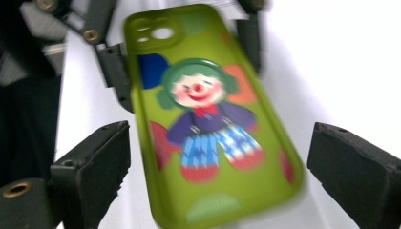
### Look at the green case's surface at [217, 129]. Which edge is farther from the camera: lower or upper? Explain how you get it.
Normal (right, down, forward): x=0.05, y=-0.48, z=-0.88
Result: The upper edge.

